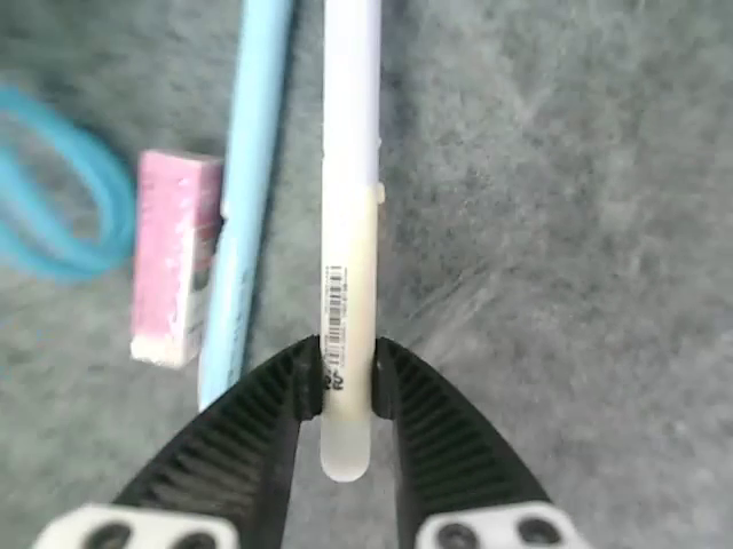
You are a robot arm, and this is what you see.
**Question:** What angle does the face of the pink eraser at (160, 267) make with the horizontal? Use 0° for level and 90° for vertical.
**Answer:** 4°.

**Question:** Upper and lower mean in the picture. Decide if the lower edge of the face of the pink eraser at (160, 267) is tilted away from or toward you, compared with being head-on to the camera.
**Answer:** Away from me.

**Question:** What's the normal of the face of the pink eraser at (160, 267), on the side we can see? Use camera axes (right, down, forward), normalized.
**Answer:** x=0.01, y=0.27, z=-0.96

